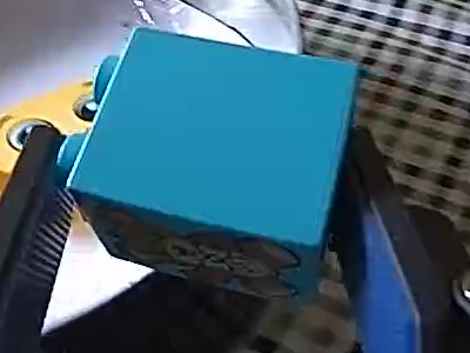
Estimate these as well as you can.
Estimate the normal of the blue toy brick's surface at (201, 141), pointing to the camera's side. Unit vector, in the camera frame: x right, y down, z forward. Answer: (-0.04, -0.40, -0.91)
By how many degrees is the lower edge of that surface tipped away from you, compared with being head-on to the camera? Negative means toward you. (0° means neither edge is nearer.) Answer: -27
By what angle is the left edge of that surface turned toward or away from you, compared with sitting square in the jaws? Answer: Away by 5 deg.
